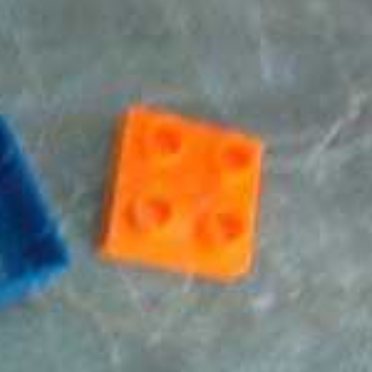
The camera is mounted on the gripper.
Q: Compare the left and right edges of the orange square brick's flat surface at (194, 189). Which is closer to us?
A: the left edge
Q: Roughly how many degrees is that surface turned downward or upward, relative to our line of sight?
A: 14 degrees upward
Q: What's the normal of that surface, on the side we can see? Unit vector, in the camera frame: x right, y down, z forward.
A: [0.28, -0.23, -0.93]
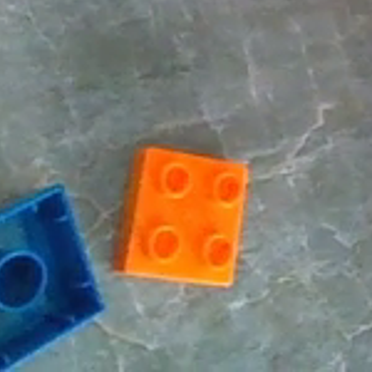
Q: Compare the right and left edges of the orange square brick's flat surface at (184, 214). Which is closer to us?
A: the left edge
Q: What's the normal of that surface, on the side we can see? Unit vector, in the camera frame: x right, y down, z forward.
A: [0.37, -0.04, -0.93]
